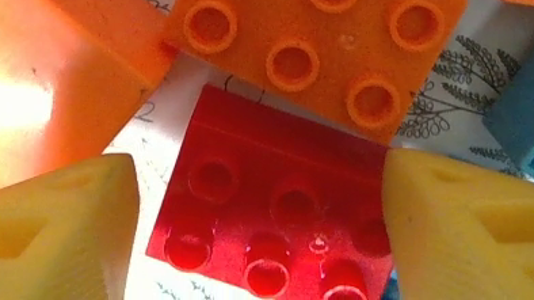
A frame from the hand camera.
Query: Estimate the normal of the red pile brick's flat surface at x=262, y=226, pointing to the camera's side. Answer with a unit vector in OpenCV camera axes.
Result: [-0.03, 0.43, -0.90]
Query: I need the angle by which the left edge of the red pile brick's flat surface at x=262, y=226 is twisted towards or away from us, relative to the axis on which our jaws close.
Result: 3 deg away.
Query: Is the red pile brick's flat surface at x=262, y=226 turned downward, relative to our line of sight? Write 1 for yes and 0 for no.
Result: 1
